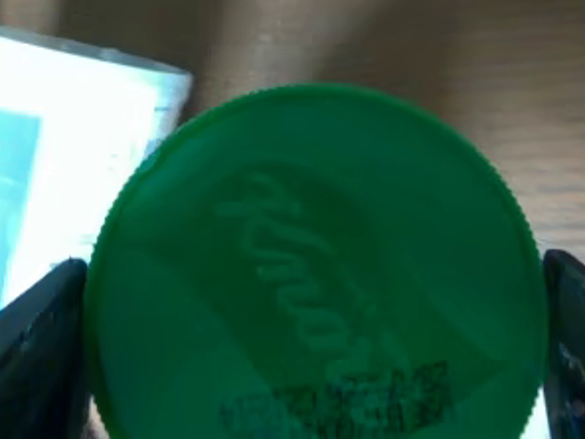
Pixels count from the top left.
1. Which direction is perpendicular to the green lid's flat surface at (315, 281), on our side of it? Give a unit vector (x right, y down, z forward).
(0.01, -0.03, -1.00)
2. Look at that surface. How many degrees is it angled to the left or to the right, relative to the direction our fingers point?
Right by 2 deg
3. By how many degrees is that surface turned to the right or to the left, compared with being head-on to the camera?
Right by 2 deg
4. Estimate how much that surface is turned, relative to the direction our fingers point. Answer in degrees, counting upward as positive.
39
